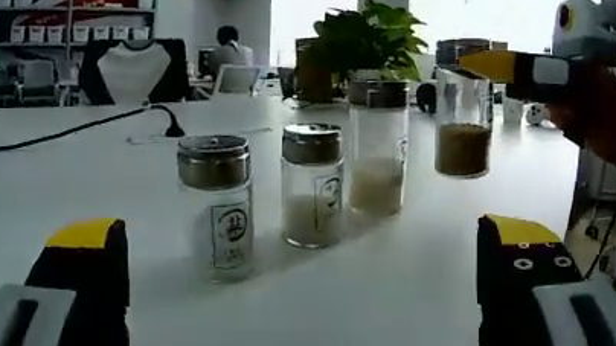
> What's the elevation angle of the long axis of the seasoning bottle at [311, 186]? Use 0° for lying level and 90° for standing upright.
86°
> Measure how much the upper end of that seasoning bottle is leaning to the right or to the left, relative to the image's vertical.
left by 2°
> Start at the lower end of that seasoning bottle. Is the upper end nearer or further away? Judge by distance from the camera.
nearer
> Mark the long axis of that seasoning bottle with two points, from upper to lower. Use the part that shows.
[309, 124] and [313, 247]
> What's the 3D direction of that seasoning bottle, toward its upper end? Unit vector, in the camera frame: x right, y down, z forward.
(-0.03, -0.96, -0.28)
